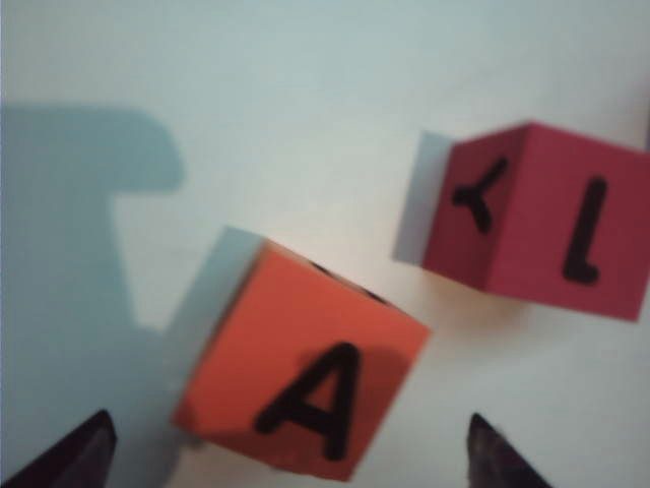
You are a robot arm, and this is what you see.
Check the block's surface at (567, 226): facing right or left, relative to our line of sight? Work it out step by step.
Normal (right, down, forward): (0.14, 0.07, -0.99)
Result: Right
